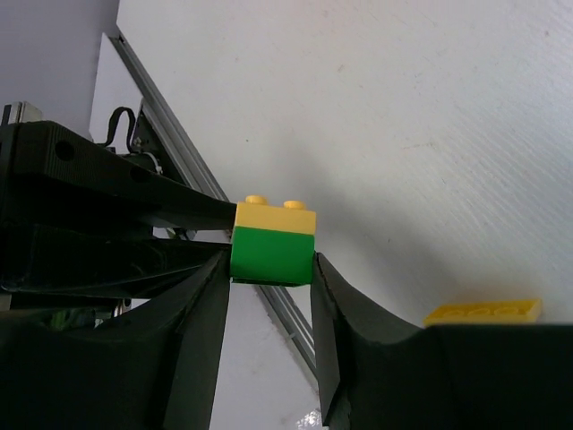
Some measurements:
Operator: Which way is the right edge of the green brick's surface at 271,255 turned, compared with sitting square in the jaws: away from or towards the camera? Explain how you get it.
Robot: Normal (right, down, forward): (0.15, -0.22, -0.96)
Line between the fingertips: (1.00, 0.01, 0.00)
Result: away from the camera
